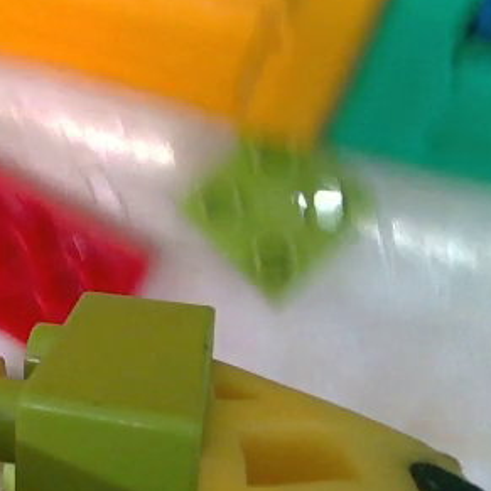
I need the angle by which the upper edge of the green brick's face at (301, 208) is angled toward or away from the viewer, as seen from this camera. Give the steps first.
Normal (right, down, forward): (0.01, 0.11, -0.99)
Result: Toward by 3 degrees
